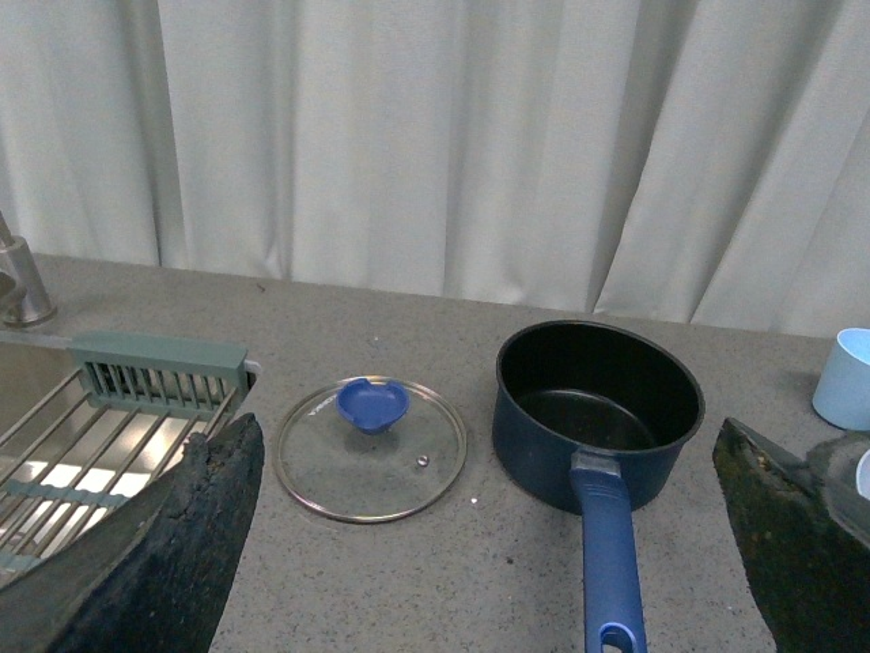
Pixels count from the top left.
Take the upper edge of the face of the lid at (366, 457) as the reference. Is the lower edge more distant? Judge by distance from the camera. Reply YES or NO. NO
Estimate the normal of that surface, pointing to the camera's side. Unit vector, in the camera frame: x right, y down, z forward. [0.05, -0.84, -0.54]
